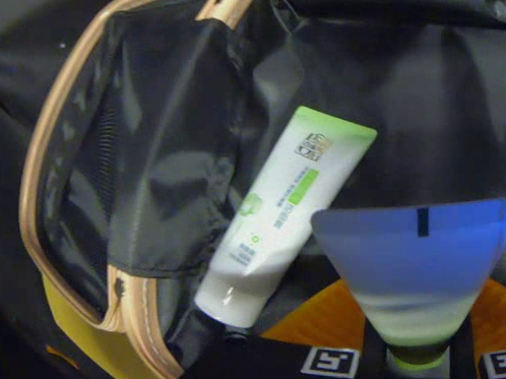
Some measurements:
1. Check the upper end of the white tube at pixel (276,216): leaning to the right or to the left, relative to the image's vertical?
to the right
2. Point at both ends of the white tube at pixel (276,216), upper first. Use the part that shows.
(340,111) and (222,322)
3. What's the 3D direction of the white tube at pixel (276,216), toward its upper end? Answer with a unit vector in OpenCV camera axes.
[0.49, -0.87, 0.02]
